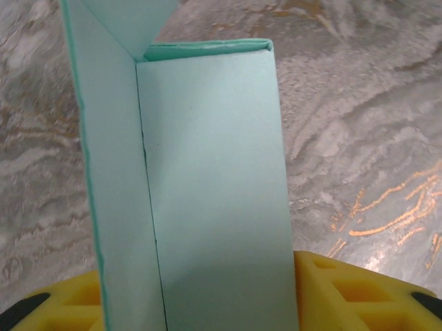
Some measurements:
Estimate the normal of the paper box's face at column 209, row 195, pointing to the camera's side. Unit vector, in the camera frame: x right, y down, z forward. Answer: x=0.00, y=0.06, z=-1.00
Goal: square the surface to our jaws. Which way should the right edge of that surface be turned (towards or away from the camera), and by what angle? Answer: turn it towards the camera by 2 degrees
